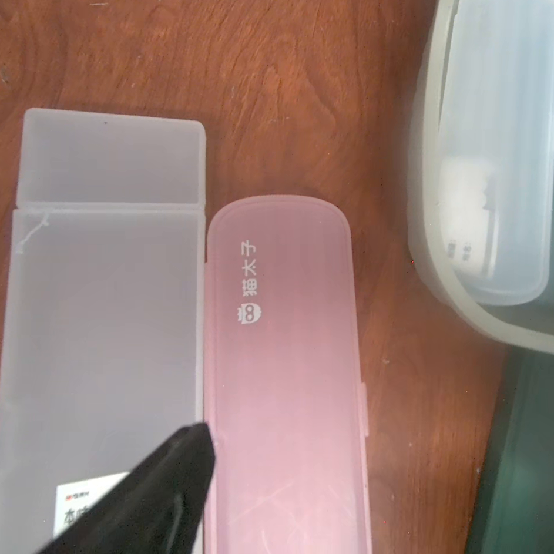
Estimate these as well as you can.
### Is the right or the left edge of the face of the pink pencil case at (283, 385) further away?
Right.

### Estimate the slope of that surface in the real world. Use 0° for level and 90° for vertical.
5 deg.

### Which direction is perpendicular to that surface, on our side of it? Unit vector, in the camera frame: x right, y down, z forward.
[0.18, -0.06, -0.98]

